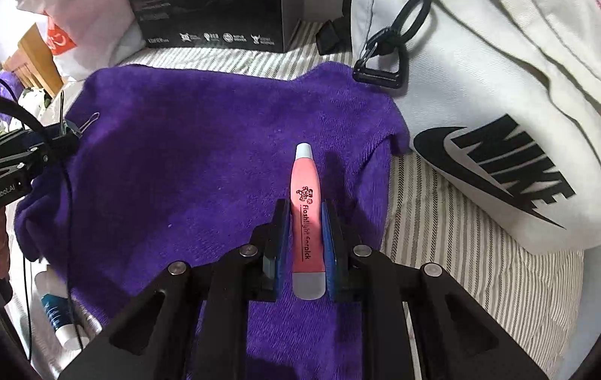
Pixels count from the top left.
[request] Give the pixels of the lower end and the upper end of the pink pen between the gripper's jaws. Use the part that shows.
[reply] 311,299 and 302,143
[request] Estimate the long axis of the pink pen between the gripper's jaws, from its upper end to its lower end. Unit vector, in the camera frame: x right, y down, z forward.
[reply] x=0.04, y=0.95, z=-0.32
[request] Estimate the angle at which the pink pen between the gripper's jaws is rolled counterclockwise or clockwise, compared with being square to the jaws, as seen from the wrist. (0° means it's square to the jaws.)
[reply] CCW by 4 degrees.
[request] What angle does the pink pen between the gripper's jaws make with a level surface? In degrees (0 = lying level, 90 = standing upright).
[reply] 1 degree.
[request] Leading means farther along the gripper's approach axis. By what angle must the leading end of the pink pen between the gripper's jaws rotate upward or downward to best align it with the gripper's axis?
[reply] Turn it down by 46 degrees.
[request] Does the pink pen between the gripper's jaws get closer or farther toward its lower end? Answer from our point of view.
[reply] Closer.
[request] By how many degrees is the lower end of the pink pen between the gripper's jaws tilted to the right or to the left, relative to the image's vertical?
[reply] Right by 3 degrees.
